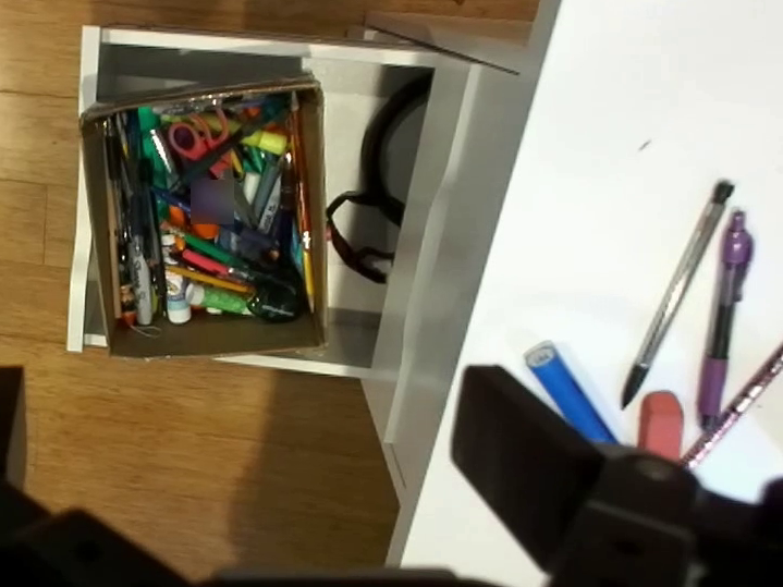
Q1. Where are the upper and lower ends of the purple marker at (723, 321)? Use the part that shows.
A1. (743, 210) and (703, 429)

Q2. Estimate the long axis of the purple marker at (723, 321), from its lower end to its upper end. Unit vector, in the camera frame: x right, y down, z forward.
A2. (-0.01, -0.90, -0.43)

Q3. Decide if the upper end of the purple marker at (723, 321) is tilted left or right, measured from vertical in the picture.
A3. Right

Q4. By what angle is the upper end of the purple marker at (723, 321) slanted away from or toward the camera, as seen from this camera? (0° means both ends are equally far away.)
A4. 26 deg toward

